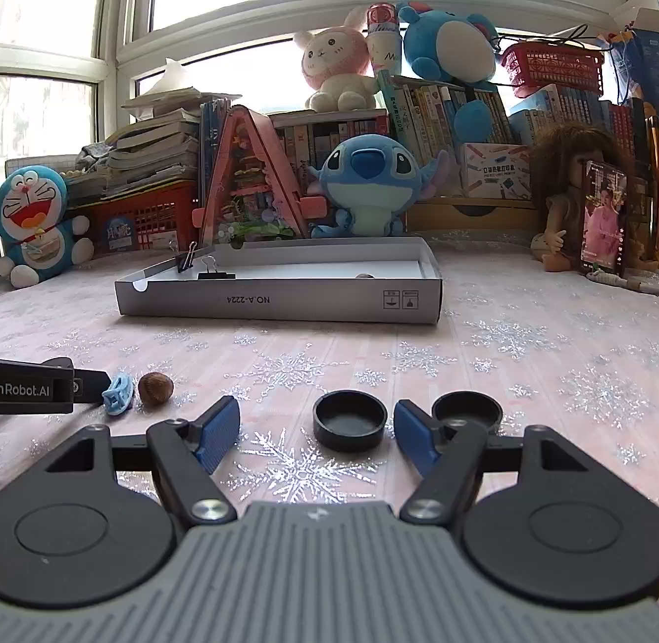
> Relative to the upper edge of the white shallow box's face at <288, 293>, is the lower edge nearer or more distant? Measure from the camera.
more distant
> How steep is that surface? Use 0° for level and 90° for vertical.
89 degrees
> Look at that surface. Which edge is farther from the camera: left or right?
the left edge
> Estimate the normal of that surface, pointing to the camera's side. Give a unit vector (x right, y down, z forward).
x=-0.18, y=0.36, z=-0.92
